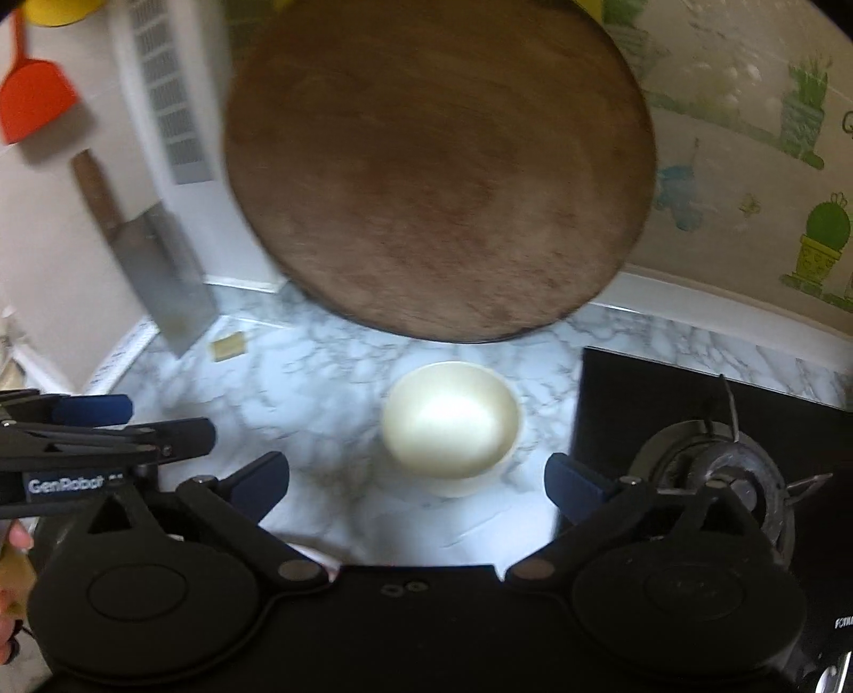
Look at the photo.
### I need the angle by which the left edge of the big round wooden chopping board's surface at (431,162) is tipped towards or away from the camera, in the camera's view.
14 degrees away

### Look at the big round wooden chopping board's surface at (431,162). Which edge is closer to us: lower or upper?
Upper

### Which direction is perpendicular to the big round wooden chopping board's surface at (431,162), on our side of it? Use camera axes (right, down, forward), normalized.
(-0.23, 0.74, -0.63)

